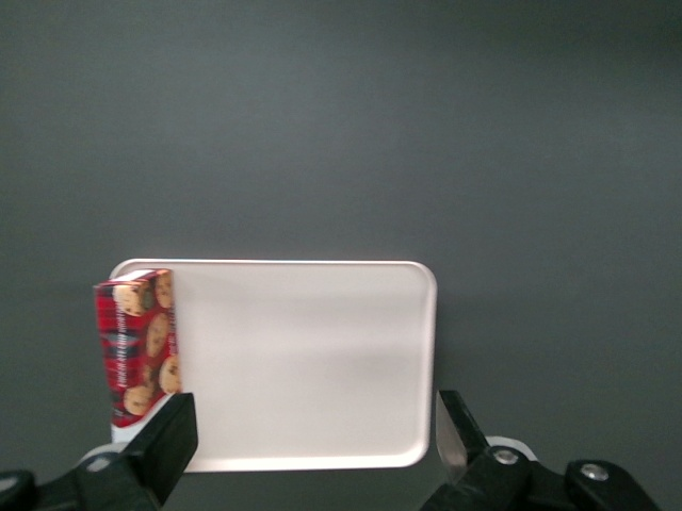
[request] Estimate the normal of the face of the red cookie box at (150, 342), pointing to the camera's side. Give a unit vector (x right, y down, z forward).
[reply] x=1.00, y=0.01, z=-0.05
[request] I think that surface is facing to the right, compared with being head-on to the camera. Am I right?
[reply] Yes
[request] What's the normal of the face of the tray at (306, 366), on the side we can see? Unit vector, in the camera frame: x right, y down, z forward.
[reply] x=0.06, y=0.12, z=-0.99
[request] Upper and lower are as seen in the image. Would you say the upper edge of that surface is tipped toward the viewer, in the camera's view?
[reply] Yes
